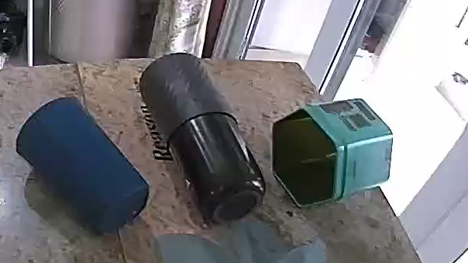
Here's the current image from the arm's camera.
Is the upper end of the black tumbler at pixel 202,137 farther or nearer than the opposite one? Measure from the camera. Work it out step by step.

Ends: upper 162,57; lower 240,218
Axis, lower to upper (right, down, forward): [-0.40, -0.77, 0.50]
Result: Farther.

